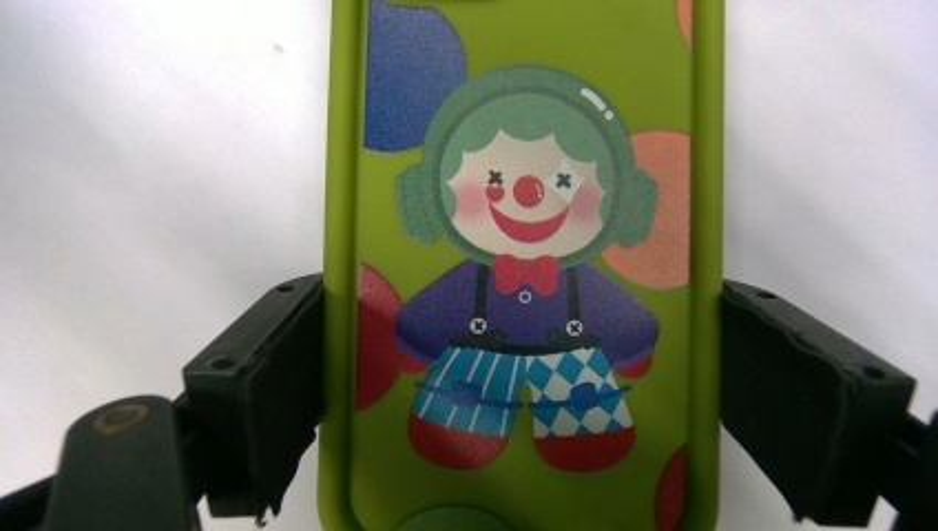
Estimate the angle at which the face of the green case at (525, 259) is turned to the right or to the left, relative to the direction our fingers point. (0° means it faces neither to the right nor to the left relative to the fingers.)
1 degree left.
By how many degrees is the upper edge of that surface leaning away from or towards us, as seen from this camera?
4 degrees away.
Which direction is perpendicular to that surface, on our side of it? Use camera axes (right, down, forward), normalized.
(-0.01, -0.06, -1.00)
